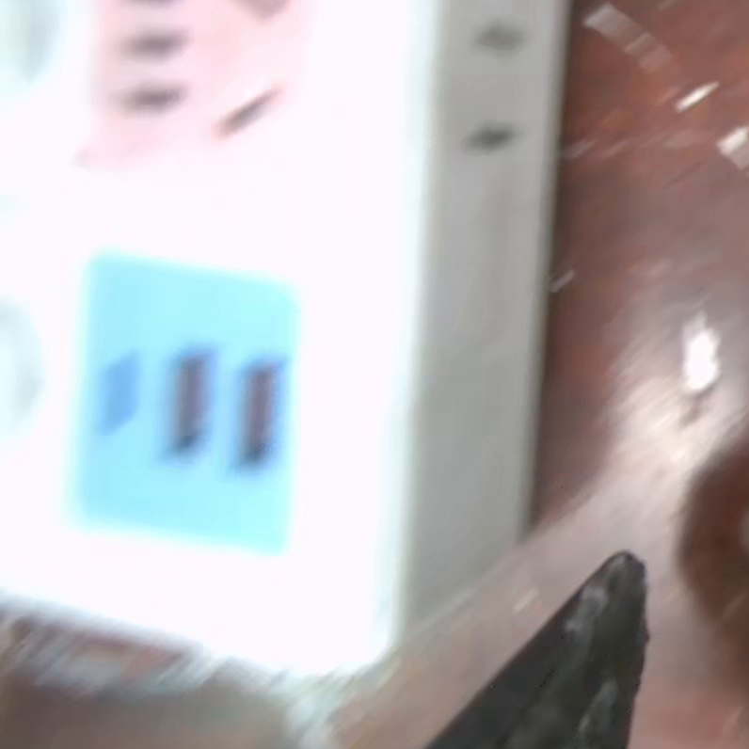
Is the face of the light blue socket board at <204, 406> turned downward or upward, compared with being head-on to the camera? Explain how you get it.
Normal (right, down, forward): (-0.70, 0.20, -0.68)
Result: Downward.

